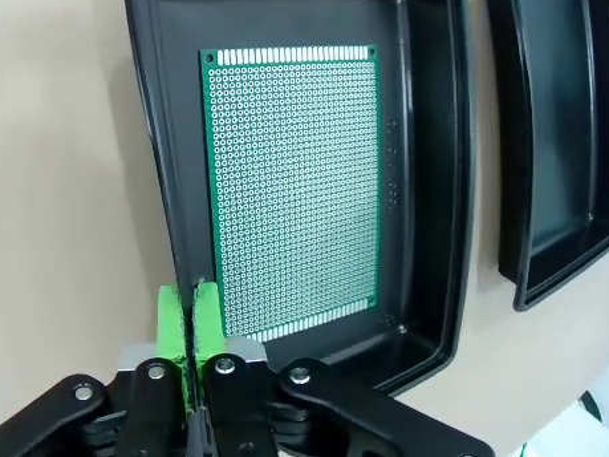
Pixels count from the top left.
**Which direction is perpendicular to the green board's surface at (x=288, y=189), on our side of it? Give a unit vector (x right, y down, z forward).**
[0.51, 0.27, -0.81]

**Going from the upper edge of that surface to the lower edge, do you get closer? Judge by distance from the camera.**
no

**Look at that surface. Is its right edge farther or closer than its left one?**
farther

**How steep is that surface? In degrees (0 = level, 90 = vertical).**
3 degrees

